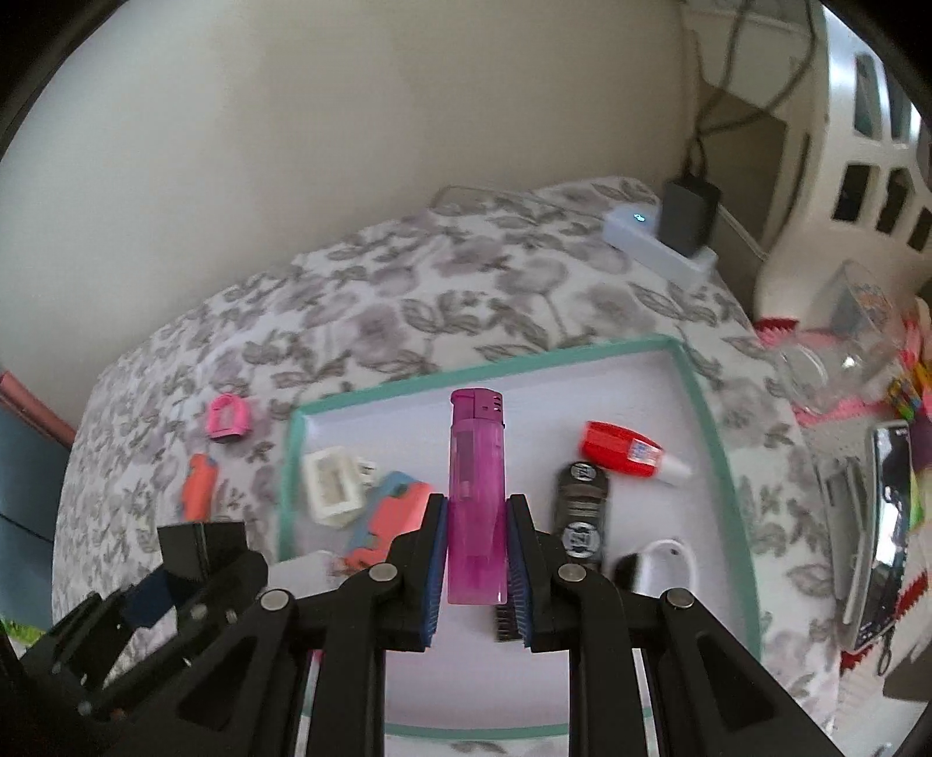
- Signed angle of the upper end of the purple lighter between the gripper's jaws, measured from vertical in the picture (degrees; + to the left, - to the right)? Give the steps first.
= Ends: upper (476, 388); lower (477, 606)
Result: 0
